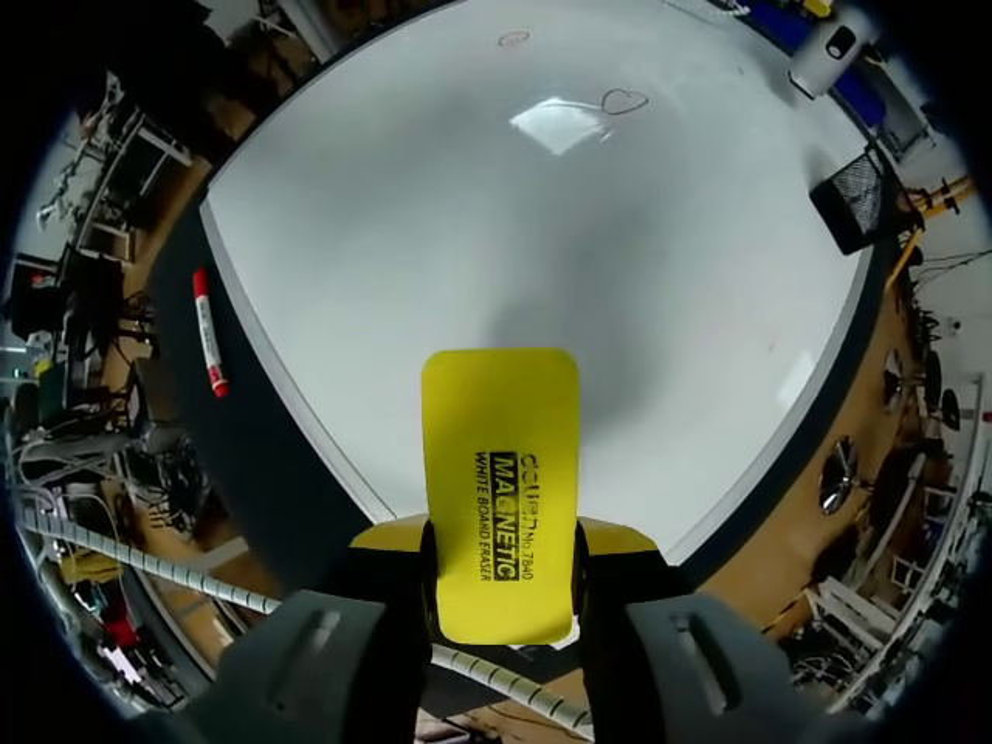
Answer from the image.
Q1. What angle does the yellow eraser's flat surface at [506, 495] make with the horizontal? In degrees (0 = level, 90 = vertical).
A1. 5°

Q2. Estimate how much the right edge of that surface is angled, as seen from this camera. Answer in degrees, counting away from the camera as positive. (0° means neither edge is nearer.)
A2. -1

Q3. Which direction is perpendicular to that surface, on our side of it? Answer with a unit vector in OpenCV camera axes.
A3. x=-0.04, y=-0.09, z=-0.99

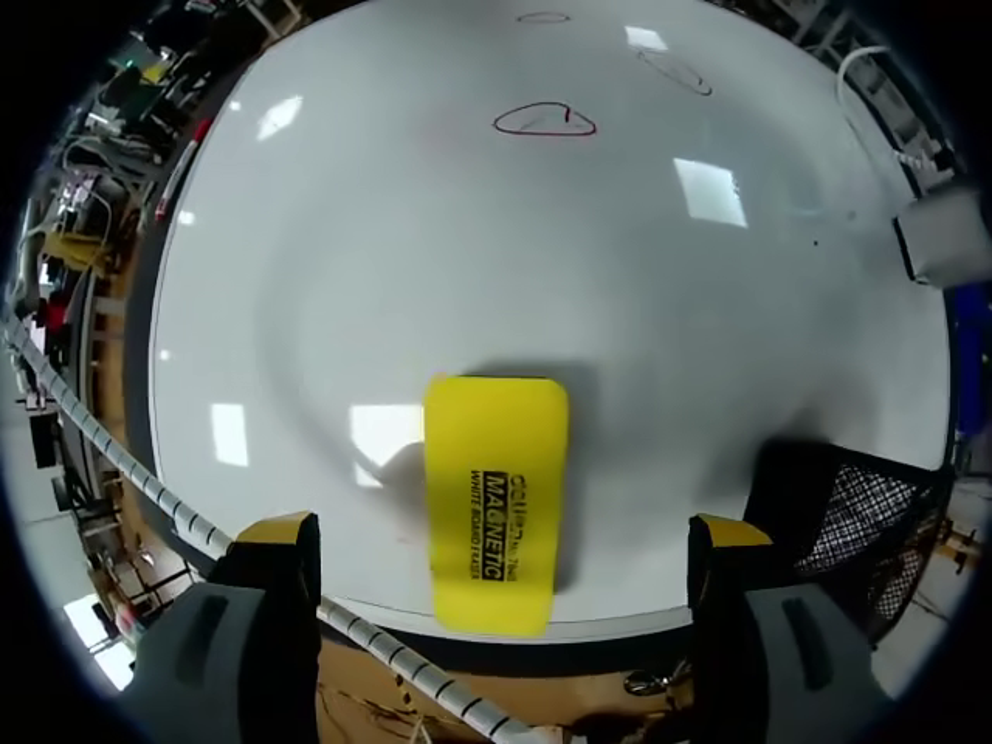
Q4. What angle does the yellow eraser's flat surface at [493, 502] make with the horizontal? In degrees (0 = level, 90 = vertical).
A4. 1°

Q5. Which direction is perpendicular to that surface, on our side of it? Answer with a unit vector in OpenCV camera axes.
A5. x=-0.13, y=-0.03, z=-0.99

